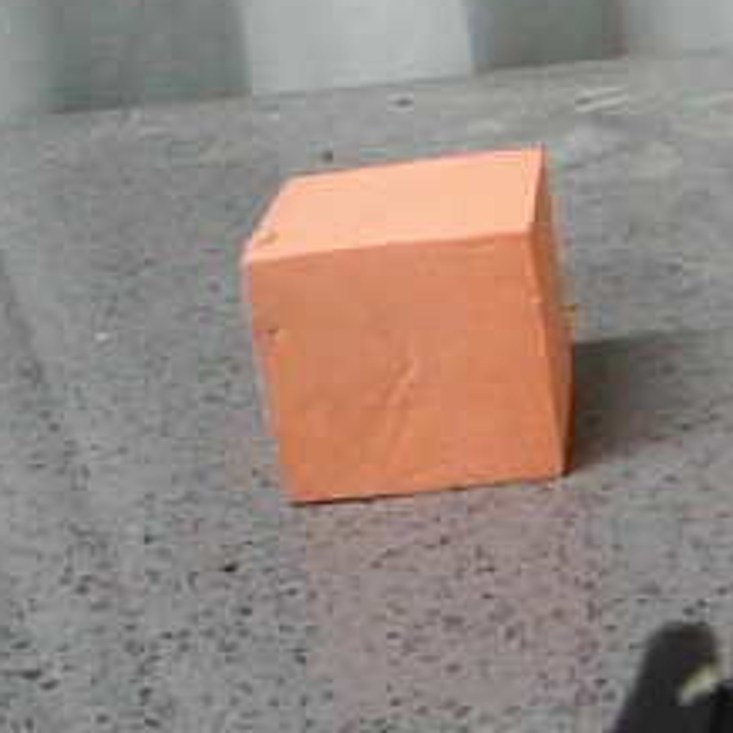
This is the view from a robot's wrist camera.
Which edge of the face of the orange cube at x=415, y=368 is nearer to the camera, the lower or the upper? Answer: the upper edge
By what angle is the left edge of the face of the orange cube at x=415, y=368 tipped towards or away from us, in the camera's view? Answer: away from us by 6 deg
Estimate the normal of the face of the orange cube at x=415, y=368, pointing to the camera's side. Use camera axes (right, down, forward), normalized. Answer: (-0.13, 0.41, -0.90)
